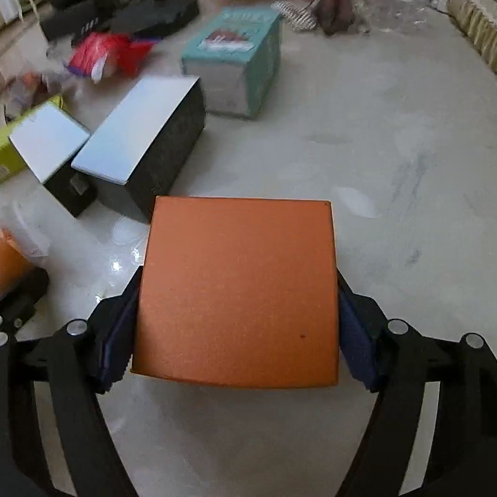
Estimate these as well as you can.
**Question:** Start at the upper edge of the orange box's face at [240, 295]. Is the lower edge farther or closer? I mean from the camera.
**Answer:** closer

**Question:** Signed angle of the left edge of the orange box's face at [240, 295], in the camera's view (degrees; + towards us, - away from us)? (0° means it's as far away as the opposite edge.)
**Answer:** -2

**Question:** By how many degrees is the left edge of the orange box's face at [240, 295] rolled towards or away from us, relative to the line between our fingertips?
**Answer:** away from us by 3°

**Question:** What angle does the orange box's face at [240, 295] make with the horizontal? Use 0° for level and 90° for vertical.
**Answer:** 1°

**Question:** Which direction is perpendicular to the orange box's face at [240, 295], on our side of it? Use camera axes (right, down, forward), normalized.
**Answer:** x=-0.01, y=-0.36, z=-0.93

